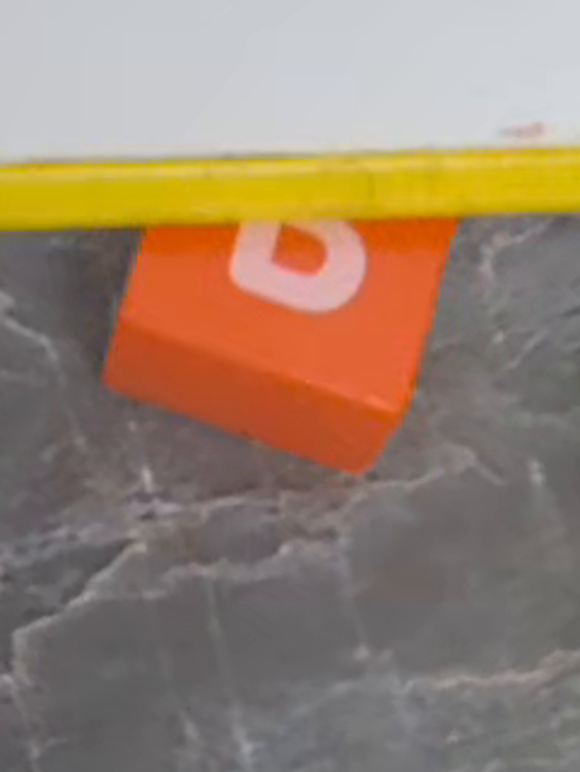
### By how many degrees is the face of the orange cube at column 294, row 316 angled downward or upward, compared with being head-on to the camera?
25 degrees up.

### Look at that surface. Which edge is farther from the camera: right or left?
Right.

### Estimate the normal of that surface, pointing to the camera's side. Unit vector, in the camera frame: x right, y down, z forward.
(0.23, -0.38, -0.90)

